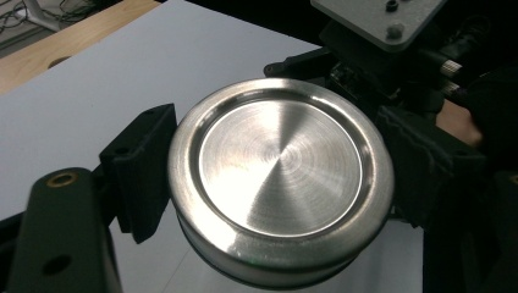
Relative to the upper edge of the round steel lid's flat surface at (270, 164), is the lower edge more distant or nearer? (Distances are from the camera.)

Nearer.

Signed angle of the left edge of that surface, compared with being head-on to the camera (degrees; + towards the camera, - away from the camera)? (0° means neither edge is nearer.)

4

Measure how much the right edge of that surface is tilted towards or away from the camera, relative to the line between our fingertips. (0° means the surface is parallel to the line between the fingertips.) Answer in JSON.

{"direction": "away", "degrees": 1}

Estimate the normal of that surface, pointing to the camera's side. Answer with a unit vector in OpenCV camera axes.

[0.03, -0.49, -0.87]

